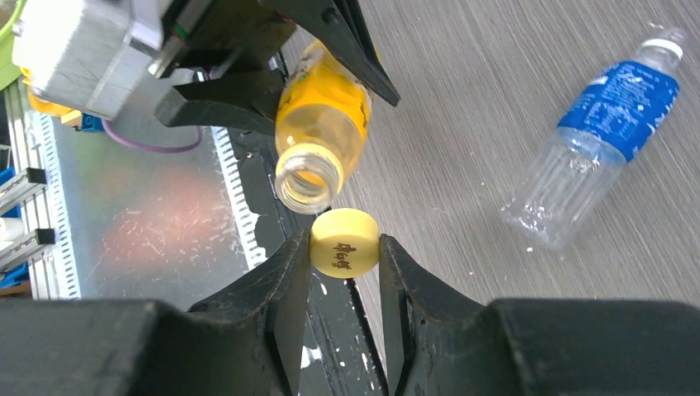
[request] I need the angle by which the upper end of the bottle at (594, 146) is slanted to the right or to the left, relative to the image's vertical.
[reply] 37° right
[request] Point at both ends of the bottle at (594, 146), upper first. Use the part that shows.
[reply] (682, 29) and (527, 235)
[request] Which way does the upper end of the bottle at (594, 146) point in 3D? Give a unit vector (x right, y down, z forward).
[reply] [0.54, -0.83, -0.14]
